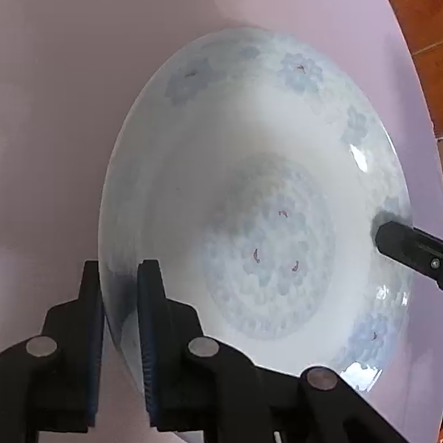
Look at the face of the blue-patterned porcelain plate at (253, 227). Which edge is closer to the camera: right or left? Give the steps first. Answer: Normal (right, down, forward): x=0.56, y=0.00, z=-0.83
Result: the left edge
